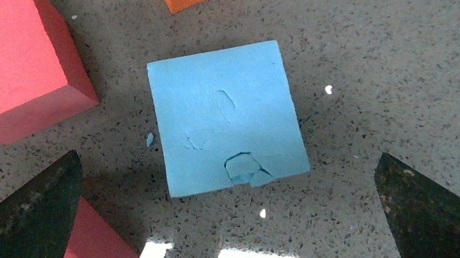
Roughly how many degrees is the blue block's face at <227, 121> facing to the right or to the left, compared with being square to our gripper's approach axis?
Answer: 2° right
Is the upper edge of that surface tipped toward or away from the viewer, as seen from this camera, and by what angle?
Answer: 7° away
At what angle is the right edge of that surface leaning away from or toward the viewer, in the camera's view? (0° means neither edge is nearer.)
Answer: 8° away
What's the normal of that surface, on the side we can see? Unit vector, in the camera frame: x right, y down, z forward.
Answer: x=0.15, y=-0.09, z=-0.98
